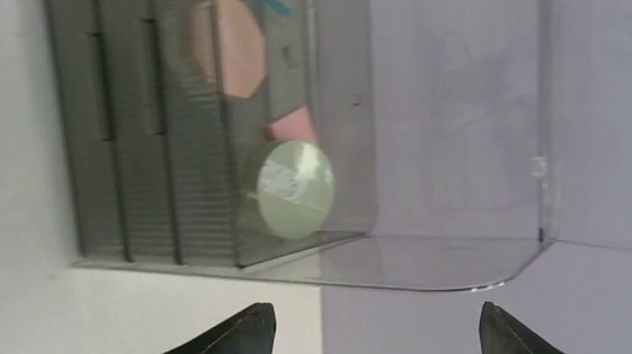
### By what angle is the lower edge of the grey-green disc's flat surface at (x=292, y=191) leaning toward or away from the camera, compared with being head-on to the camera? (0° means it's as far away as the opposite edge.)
2 deg away from the camera

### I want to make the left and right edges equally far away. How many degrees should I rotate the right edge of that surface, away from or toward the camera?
turn it 40 deg toward the camera

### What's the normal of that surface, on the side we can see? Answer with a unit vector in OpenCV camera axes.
x=0.67, y=0.00, z=-0.74

